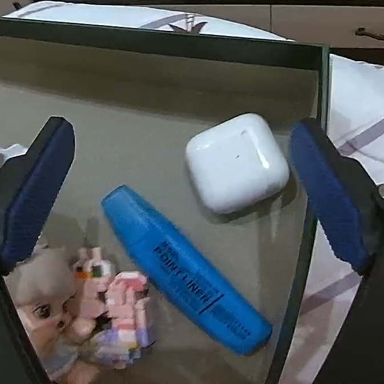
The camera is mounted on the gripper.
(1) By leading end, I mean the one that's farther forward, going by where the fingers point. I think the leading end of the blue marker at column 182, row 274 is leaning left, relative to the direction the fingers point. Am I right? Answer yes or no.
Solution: yes
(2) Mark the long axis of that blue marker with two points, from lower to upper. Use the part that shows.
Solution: column 262, row 347 and column 108, row 192
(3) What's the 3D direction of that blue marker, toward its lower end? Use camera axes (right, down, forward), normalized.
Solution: x=0.68, y=0.72, z=-0.15
